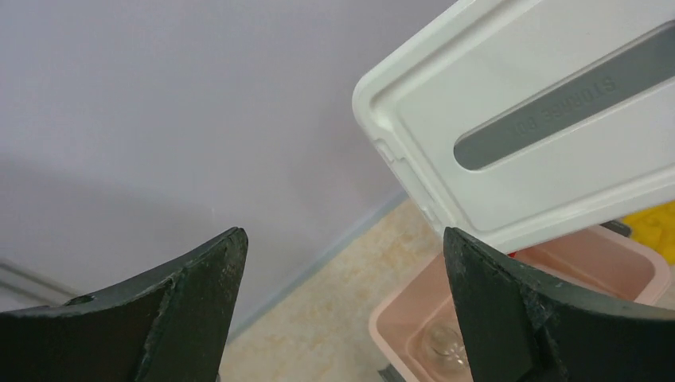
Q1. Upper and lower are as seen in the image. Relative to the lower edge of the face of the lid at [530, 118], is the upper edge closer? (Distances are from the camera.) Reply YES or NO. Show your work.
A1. Normal (right, down, forward): x=-0.38, y=0.44, z=-0.81
Result: YES

